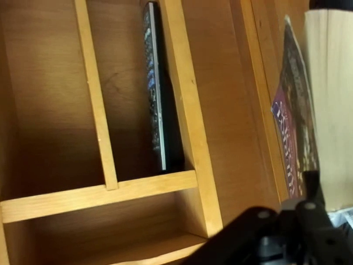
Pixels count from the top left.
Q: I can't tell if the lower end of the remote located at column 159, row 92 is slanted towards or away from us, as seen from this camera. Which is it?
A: towards
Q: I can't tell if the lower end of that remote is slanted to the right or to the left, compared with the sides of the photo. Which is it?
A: right
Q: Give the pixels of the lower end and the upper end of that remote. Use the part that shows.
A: column 171, row 172 and column 146, row 1
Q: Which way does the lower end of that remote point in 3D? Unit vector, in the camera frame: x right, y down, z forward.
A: (0.12, 0.98, -0.16)
